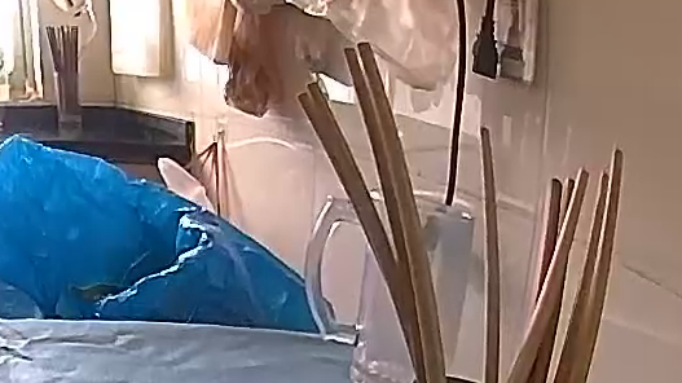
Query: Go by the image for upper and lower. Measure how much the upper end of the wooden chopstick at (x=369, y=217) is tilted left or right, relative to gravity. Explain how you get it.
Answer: Ends: upper (x=303, y=79); lower (x=421, y=361)
Axis, lower to upper (right, down, forward): (-0.36, -0.93, 0.00)
Up: (0.16, -0.98, -0.09)
Result: 30° left
